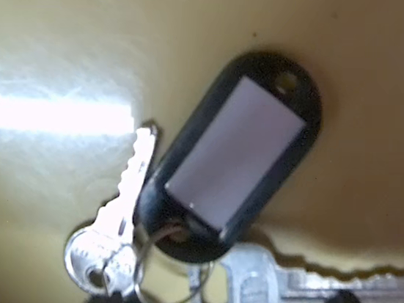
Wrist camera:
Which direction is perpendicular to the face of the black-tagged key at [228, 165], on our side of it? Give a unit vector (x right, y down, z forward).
x=-0.15, y=0.45, z=-0.88
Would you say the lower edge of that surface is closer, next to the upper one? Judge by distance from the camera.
No
